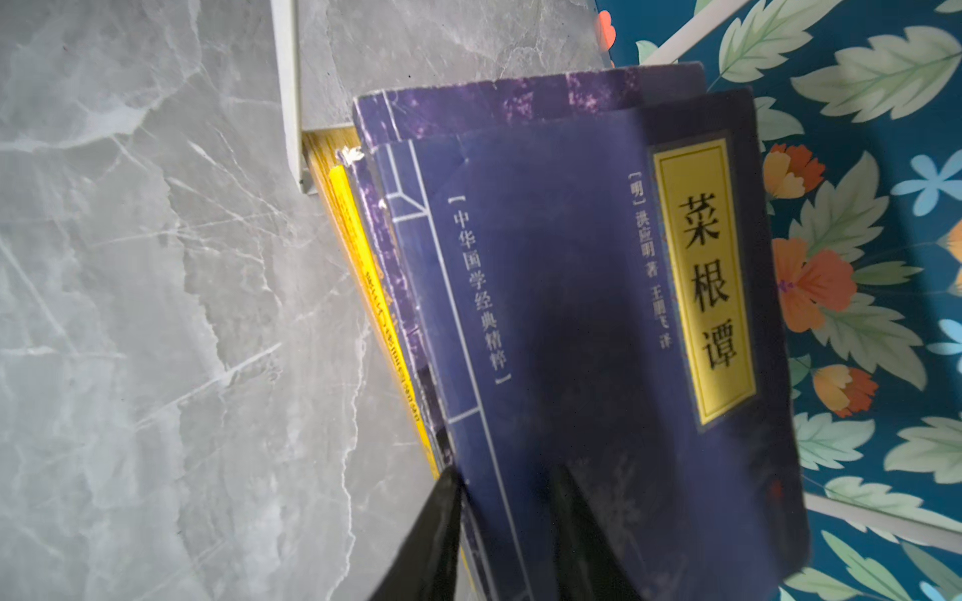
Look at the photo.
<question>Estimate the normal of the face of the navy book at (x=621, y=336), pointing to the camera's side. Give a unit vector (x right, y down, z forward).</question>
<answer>(0.31, 0.03, -0.95)</answer>
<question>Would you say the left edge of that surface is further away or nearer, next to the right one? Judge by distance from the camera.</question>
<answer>Nearer</answer>
